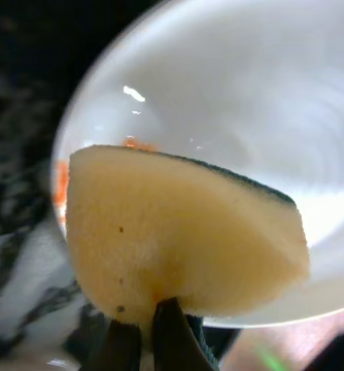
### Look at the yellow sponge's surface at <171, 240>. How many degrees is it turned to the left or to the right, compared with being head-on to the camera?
to the right by 7 degrees

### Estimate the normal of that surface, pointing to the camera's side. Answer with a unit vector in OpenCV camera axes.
x=0.13, y=-0.02, z=-0.99

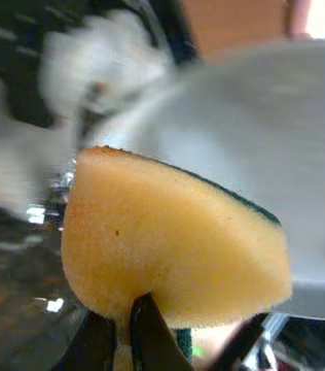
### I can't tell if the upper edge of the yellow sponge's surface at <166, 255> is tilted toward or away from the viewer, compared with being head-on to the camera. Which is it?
toward the viewer

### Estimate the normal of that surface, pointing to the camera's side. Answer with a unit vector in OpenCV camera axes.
x=0.16, y=0.17, z=-0.97

